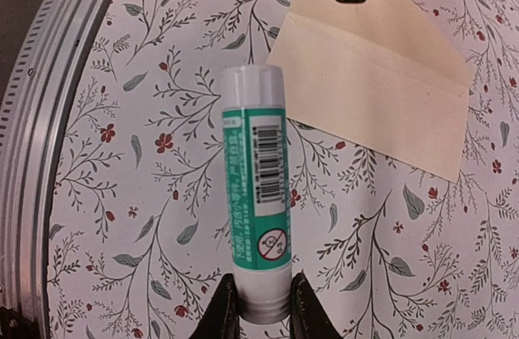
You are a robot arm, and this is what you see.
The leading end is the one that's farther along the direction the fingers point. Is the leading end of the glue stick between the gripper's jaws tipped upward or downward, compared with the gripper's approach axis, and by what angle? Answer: 67° up
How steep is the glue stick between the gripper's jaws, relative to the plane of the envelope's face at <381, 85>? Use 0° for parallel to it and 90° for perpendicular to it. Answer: 14°
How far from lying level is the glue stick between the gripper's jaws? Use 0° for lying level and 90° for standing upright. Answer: 13°
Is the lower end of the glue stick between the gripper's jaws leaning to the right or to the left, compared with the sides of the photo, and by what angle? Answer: 2° right
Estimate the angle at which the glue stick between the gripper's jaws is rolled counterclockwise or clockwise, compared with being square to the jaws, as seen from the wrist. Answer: 1° CCW
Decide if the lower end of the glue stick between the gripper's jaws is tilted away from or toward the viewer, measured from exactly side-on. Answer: Away
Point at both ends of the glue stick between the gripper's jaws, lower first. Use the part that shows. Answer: <264, 324> and <254, 65>
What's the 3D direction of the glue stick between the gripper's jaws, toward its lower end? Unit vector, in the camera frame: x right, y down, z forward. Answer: [0.04, 0.99, 0.13]
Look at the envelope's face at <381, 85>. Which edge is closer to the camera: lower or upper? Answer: Lower
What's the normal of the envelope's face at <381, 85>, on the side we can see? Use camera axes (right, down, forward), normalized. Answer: [-0.02, -0.11, -0.99]
